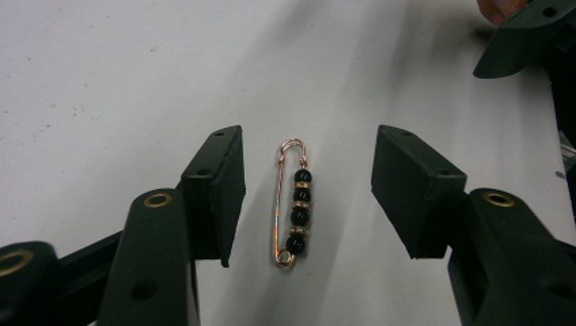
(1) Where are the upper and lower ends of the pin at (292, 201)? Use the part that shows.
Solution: (295, 139) and (288, 267)
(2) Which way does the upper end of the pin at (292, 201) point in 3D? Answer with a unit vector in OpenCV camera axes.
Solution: (0.05, -0.83, 0.55)
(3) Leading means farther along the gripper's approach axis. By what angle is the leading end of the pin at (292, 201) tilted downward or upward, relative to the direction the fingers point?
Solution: Up by 39°.
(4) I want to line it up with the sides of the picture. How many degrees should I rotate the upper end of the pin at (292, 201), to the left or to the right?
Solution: Turn it left by 3°.
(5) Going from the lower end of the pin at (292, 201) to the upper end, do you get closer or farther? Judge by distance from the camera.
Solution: Farther.
